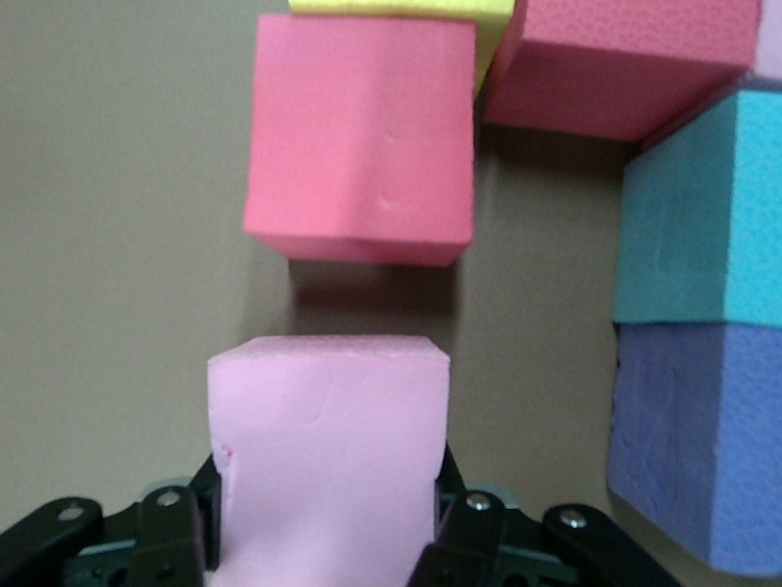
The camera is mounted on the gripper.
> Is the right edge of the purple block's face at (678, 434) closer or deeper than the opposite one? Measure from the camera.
Closer
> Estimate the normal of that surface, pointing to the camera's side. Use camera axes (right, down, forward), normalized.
[-0.99, -0.10, -0.02]
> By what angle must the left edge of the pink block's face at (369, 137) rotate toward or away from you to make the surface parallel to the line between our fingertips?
Turn it toward me by 1 deg
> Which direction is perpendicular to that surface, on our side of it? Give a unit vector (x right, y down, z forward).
[0.02, -0.03, -1.00]
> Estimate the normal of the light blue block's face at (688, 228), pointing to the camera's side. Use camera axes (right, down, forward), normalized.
[-0.99, -0.11, -0.05]
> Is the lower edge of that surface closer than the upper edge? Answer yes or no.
Yes
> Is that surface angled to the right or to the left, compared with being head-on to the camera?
Left
